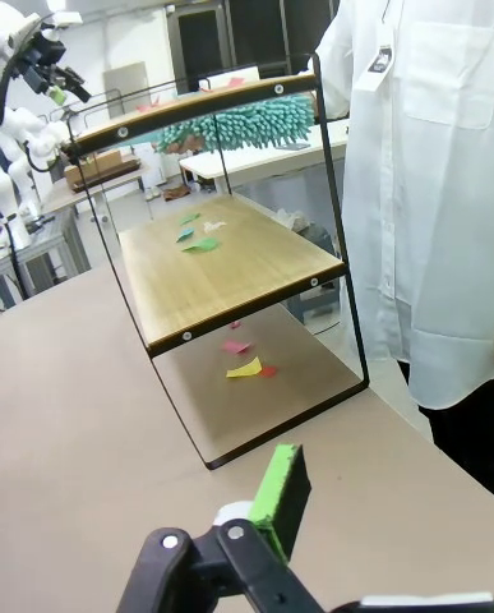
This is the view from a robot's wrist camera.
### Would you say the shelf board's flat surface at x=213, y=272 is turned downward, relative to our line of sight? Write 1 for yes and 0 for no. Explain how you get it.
Normal (right, down, forward): (-0.25, -0.85, -0.46)
Result: 0

